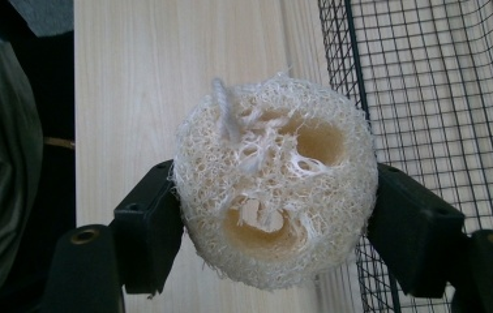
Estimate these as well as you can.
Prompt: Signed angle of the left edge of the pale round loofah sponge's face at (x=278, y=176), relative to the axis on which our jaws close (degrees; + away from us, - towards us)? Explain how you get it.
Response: Normal (right, down, forward): [0.00, -0.04, -1.00]
Line between the fingertips: [1.00, 0.01, 0.01]
Result: 1

